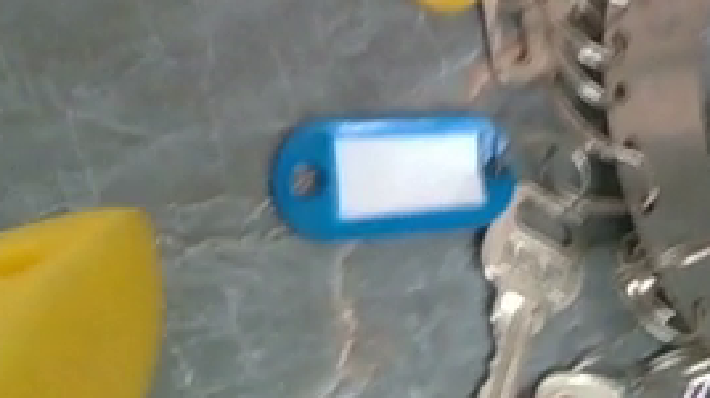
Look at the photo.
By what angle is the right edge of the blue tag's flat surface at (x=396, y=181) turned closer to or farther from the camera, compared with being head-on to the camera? 25° farther
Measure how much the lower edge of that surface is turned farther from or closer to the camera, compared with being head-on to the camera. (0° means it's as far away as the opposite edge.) 6° closer
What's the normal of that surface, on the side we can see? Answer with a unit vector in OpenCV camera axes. [0.39, -0.08, -0.92]
